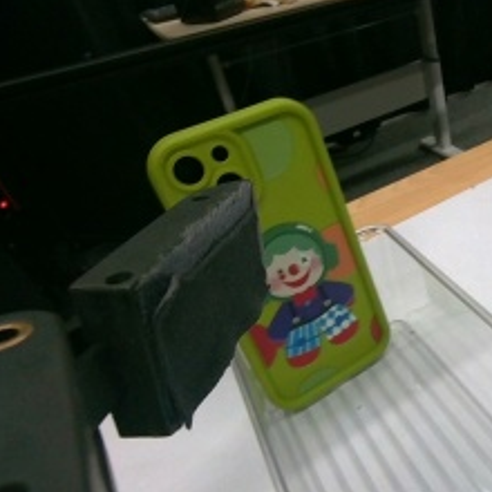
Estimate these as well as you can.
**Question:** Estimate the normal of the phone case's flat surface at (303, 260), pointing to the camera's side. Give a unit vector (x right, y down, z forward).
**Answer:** x=0.23, y=0.25, z=-0.94

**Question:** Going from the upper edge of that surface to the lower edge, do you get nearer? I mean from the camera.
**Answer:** no

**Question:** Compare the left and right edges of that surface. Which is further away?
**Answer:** right

